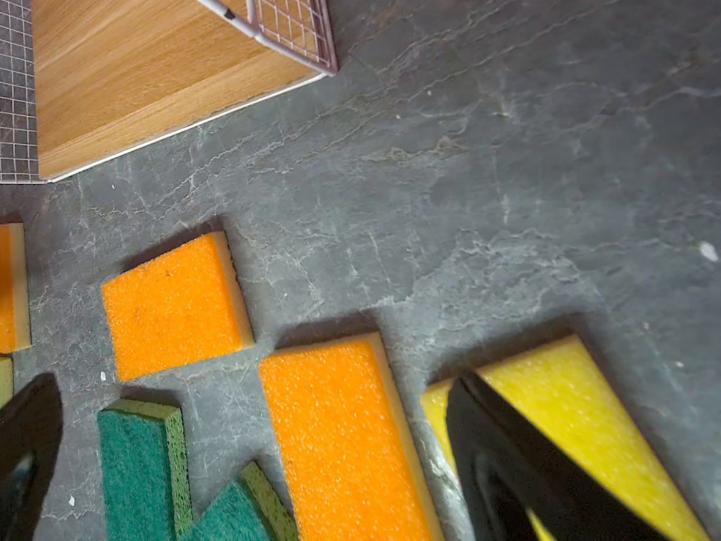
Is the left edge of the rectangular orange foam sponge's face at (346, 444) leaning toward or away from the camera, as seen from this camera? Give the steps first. Normal (right, down, forward): (-0.33, 0.16, -0.93)
Result: away
